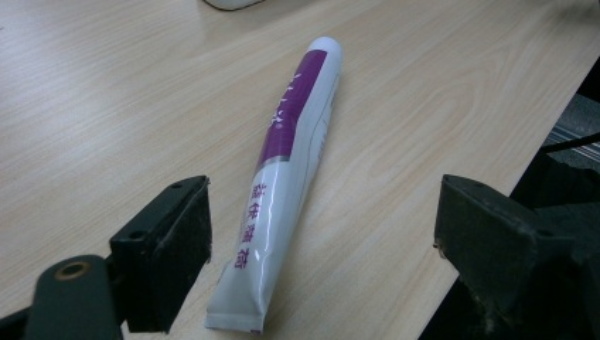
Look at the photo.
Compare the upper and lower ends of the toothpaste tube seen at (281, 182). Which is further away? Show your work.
Ends: upper (328, 37); lower (232, 335)
Axis, lower to upper (right, down, forward): [0.22, -0.76, 0.61]
Result: upper
